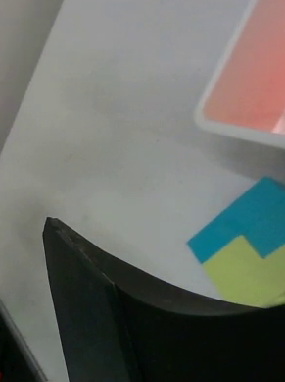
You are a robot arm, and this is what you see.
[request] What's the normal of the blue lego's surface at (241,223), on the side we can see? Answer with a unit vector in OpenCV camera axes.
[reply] (-0.69, -0.29, -0.67)
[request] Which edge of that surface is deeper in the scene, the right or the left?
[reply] the left edge
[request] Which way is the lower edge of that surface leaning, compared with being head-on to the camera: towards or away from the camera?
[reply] towards the camera
